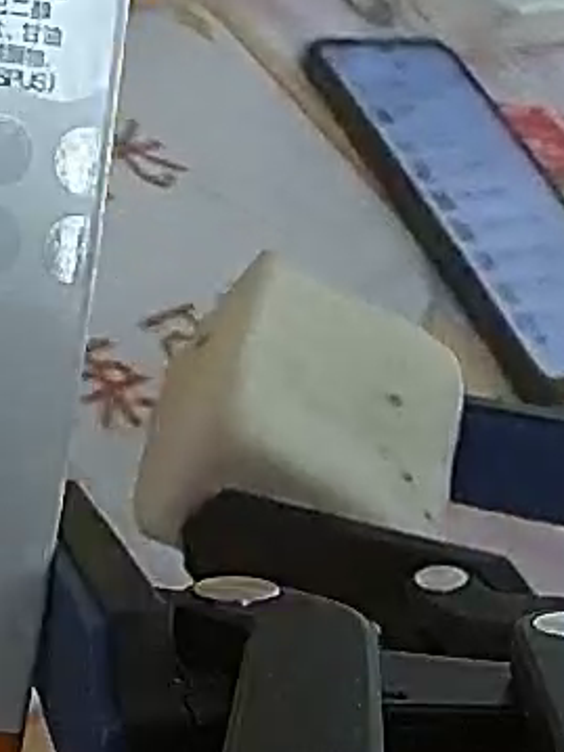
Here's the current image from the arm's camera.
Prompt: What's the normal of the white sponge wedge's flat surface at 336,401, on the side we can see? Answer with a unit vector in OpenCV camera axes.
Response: (0.51, -0.64, -0.57)

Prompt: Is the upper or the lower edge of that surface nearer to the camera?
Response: Lower

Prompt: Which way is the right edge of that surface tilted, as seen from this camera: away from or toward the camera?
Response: Away

